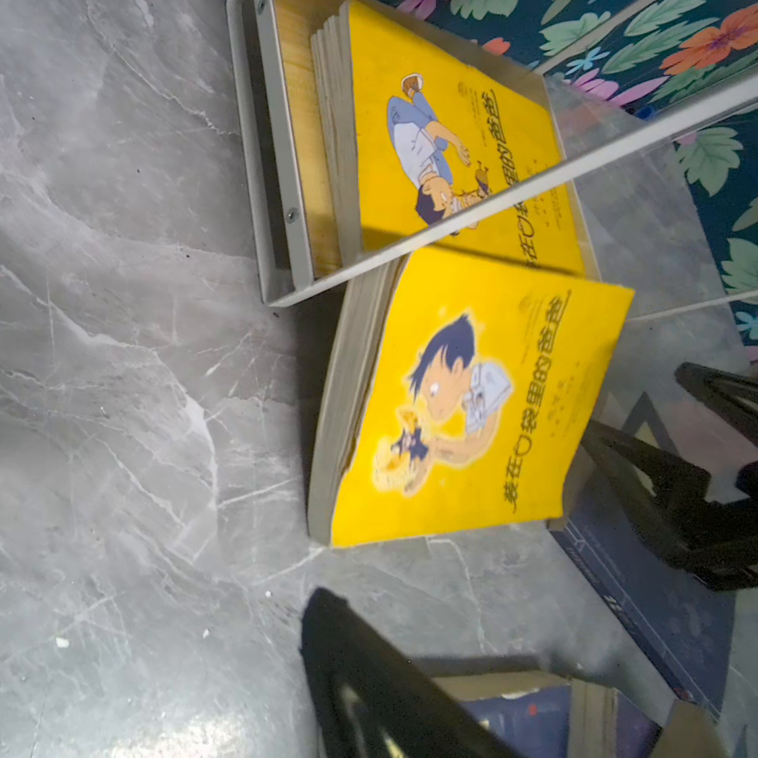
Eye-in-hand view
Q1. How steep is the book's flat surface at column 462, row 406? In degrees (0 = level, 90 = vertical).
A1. 23 degrees.

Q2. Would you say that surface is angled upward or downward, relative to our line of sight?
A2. Down.

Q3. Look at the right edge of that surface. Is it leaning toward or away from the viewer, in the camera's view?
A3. Away.

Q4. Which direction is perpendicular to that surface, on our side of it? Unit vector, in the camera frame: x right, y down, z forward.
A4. x=0.79, y=0.21, z=-0.57

